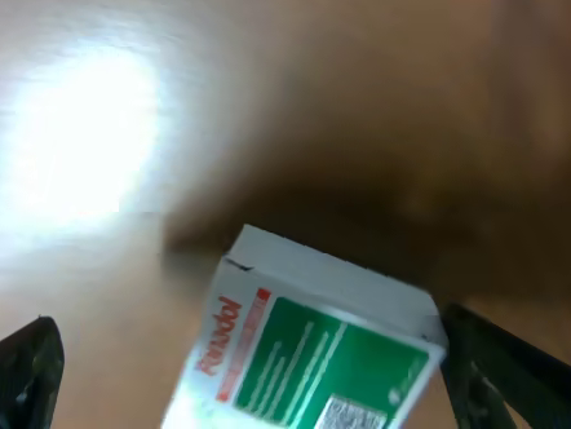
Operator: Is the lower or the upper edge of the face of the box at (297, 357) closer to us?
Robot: the upper edge
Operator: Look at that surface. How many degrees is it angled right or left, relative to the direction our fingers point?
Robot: 8° left
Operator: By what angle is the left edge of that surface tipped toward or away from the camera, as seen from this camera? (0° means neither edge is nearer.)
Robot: 1° away from the camera
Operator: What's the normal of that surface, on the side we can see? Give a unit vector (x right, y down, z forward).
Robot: (-0.04, 0.27, -0.96)
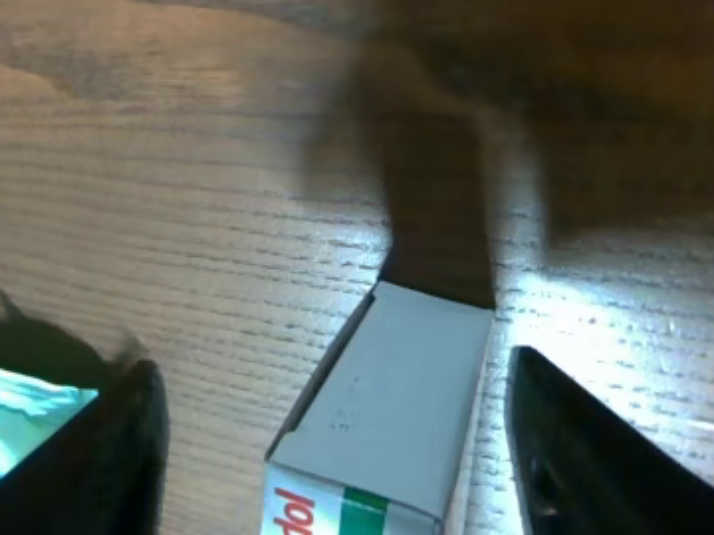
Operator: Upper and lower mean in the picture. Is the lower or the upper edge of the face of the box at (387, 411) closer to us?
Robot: the lower edge
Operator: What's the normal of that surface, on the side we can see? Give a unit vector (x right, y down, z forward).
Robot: (0.13, -0.87, -0.47)
